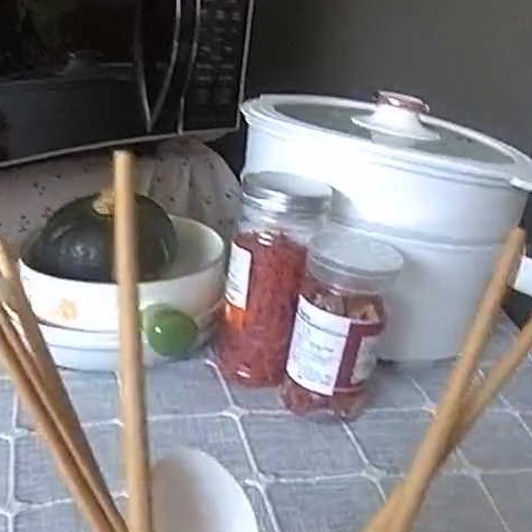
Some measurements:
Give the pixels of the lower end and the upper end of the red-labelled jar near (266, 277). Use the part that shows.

(243, 383) and (290, 173)

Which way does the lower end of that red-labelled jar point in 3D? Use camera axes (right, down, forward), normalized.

[-0.19, 0.92, 0.33]

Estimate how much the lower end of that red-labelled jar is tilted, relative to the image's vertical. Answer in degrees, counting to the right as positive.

-12

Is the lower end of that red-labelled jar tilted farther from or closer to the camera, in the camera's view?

Farther.

